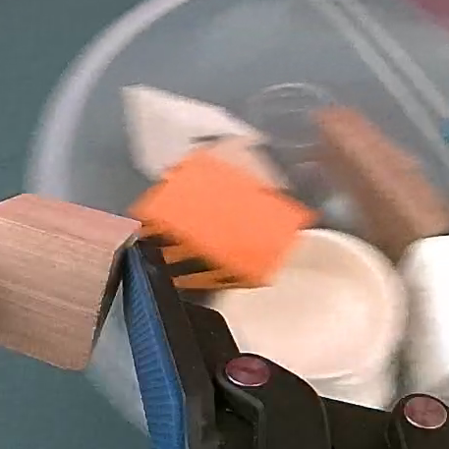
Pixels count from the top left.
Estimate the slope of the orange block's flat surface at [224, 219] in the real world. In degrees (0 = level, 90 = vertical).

11°

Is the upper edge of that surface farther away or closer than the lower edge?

farther away

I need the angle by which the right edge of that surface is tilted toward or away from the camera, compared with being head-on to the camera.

away by 15°

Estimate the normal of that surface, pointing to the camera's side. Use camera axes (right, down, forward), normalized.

[0.21, -0.53, -0.82]

